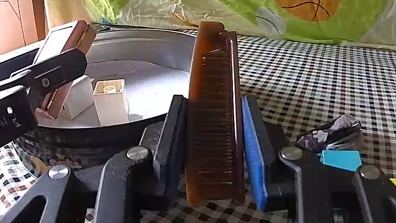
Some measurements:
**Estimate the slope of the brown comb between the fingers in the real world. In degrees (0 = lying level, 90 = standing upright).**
33 degrees

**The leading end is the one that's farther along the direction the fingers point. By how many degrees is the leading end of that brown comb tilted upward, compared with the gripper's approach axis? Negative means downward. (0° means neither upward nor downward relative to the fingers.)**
35

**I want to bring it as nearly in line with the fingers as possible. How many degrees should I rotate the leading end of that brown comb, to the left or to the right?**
Turn it left by 1 degree

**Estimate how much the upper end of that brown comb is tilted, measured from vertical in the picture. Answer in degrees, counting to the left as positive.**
0

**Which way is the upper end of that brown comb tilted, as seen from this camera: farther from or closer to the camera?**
Farther

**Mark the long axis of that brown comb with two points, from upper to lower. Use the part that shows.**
x=215, y=22 and x=214, y=206

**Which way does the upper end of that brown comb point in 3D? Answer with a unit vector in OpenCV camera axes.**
[0.04, -0.92, 0.40]

